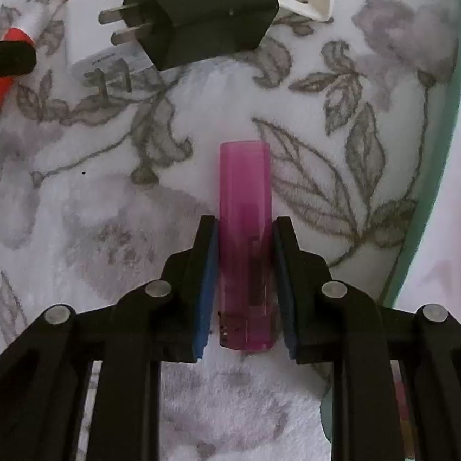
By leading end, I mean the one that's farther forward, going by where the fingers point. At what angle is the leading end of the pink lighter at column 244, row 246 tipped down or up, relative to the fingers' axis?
62° up
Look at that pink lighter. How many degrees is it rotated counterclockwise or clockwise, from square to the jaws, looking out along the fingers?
1° counterclockwise
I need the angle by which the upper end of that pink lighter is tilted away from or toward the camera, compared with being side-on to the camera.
6° toward
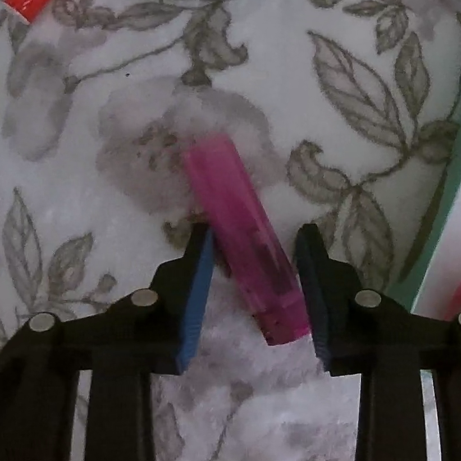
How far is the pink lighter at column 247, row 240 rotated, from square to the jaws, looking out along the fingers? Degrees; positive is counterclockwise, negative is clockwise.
29
